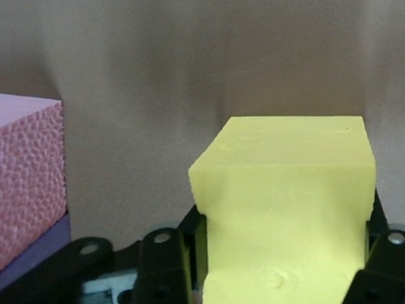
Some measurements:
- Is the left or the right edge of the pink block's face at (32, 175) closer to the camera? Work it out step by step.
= Normal (right, down, forward): [0.96, 0.11, -0.24]
Result: Left.
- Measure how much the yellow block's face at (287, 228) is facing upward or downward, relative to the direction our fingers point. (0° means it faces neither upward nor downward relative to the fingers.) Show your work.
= Normal (right, down, forward): [-0.28, 0.35, -0.89]
Fingers: [0.28, -0.28, 0.92]
Result: Down by 4 degrees.
